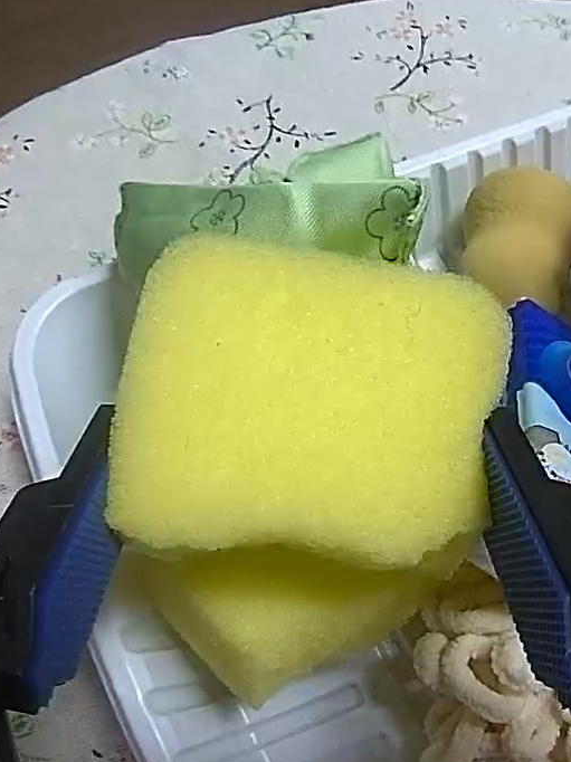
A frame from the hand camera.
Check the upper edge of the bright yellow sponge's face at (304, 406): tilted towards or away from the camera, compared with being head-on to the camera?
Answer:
Away from the camera.
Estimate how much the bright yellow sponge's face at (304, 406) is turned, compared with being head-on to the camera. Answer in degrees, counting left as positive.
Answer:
-6
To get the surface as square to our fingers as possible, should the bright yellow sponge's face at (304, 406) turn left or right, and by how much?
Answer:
Turn it left by 7°.
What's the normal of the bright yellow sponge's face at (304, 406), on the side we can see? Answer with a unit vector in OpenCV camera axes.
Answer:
x=0.08, y=-0.29, z=-0.95
